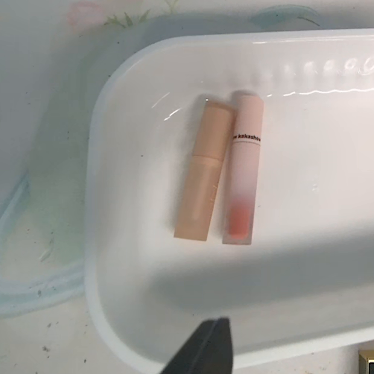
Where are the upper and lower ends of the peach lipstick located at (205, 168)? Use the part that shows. (221, 102) and (188, 239)
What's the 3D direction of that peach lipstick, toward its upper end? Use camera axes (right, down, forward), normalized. x=0.21, y=-0.98, z=0.05
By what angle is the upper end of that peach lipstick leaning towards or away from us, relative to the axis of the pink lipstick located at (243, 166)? 6° towards us
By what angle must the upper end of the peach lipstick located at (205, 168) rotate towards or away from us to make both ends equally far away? Turn it 6° towards us
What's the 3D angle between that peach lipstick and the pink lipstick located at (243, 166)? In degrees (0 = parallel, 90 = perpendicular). 9°
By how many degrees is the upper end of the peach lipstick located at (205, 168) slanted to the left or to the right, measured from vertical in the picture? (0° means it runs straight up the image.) 13° to the right
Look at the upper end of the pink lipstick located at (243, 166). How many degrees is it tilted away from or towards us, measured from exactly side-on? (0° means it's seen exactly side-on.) 12° away from us
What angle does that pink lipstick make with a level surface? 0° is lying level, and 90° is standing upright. 2°
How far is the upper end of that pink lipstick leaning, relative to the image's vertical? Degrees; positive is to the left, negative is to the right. -5
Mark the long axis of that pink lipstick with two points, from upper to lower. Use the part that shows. (250, 92) and (237, 244)
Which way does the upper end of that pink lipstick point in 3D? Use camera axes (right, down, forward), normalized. x=0.09, y=-0.98, z=0.16
